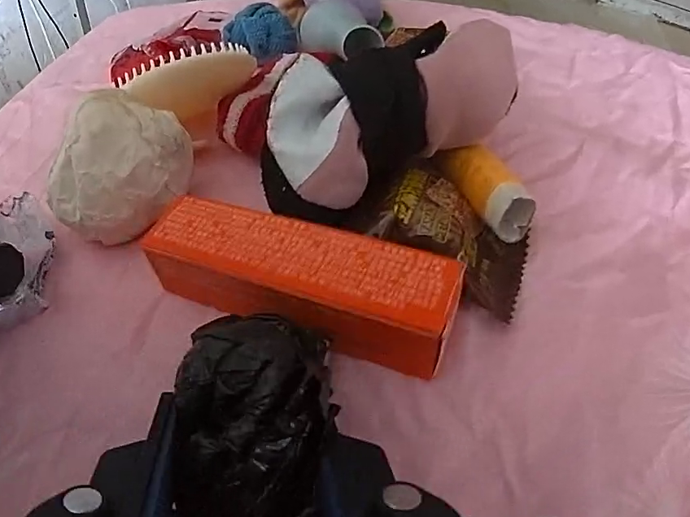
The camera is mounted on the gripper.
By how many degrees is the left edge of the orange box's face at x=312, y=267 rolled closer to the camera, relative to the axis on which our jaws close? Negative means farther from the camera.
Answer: -15
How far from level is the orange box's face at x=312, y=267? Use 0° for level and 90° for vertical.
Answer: 0°
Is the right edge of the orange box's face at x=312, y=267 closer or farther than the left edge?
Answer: closer
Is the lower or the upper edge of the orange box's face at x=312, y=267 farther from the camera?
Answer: the upper edge
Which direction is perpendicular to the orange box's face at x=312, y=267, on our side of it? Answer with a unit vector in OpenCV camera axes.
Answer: (-0.08, -0.63, -0.77)
